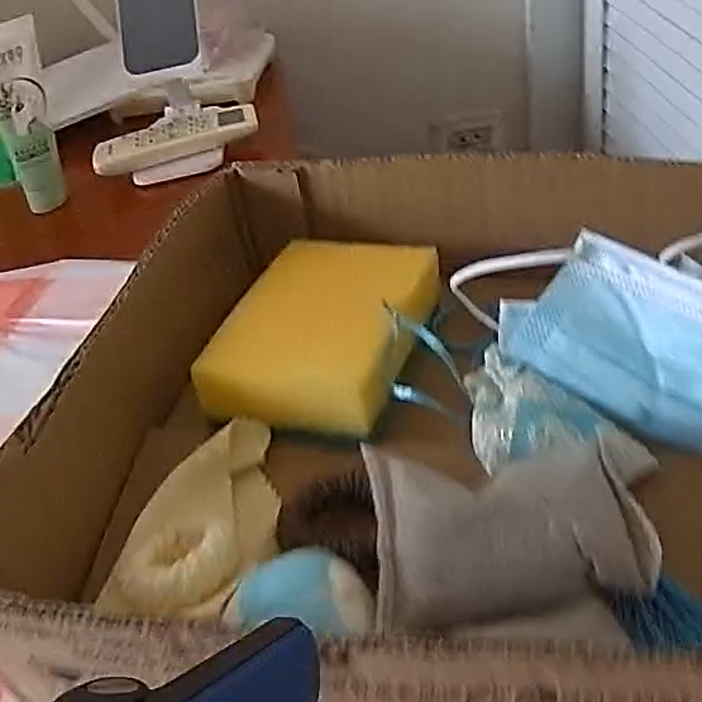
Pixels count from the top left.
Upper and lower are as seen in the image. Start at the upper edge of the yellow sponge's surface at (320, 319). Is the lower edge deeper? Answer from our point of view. no
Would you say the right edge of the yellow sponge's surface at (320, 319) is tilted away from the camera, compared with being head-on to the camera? no
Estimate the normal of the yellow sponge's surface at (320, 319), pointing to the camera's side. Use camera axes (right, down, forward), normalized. x=-0.14, y=-0.80, z=-0.58
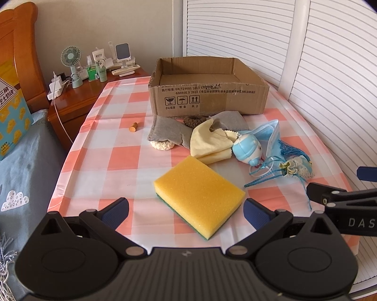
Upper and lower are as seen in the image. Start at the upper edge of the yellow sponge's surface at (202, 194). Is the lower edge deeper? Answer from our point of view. no
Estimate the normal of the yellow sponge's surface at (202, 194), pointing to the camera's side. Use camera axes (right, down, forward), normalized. x=-0.03, y=-0.71, z=-0.71
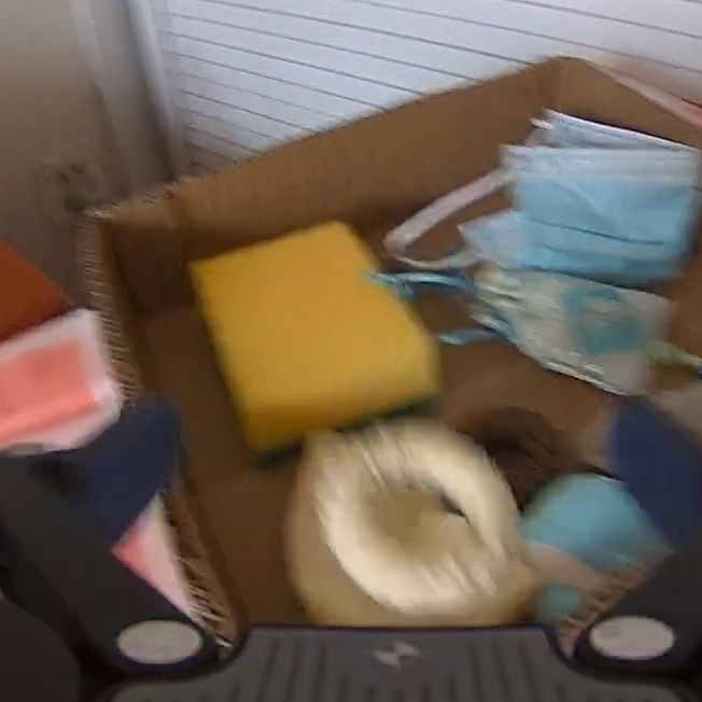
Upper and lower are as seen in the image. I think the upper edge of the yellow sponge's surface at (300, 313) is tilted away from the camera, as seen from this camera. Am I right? yes
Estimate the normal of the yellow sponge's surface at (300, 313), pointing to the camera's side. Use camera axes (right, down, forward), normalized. x=-0.12, y=-0.74, z=-0.67
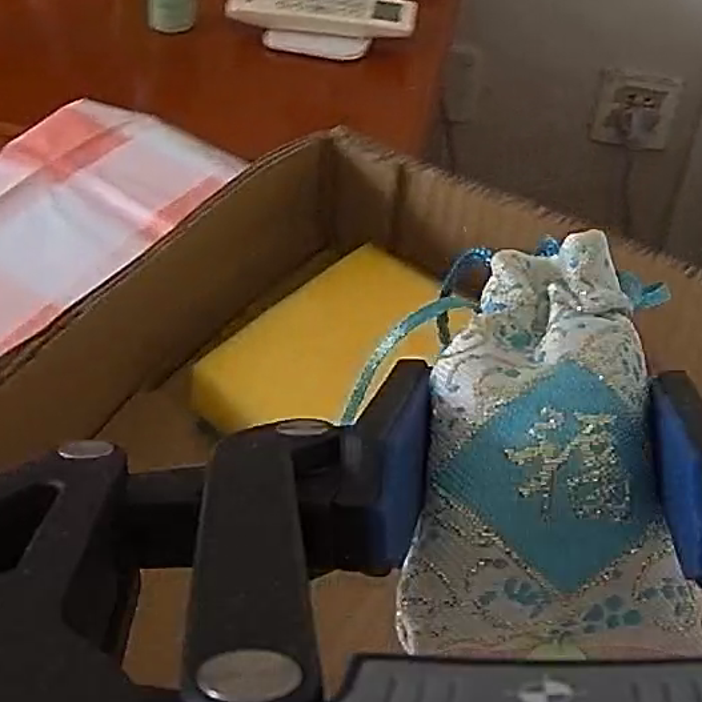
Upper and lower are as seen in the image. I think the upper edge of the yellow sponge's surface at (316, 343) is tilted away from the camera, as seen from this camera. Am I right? yes
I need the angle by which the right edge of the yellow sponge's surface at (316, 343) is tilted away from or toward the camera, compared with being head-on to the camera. away from the camera by 5 degrees
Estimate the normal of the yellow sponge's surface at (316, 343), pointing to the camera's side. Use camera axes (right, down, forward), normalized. x=0.08, y=-0.70, z=-0.71
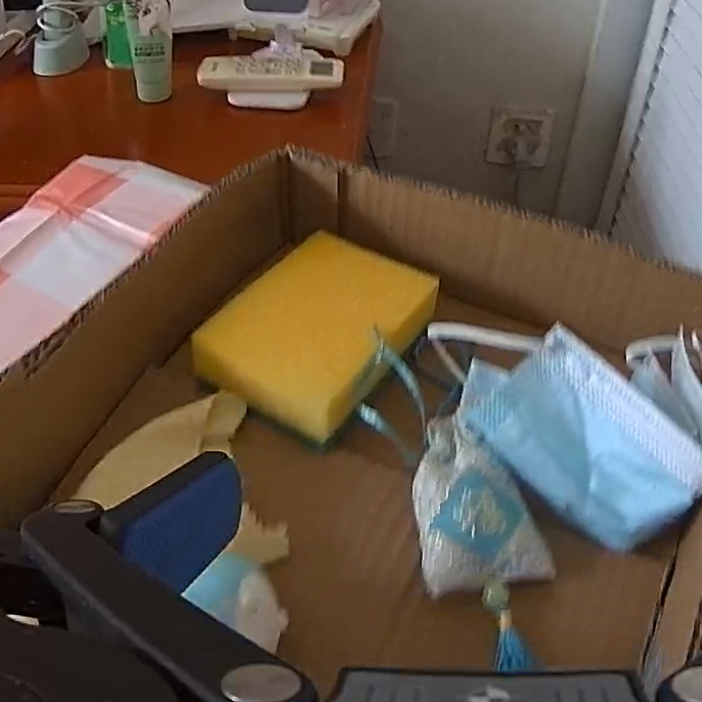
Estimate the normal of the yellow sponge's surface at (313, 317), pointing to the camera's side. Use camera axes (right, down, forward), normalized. x=0.03, y=-0.71, z=-0.71
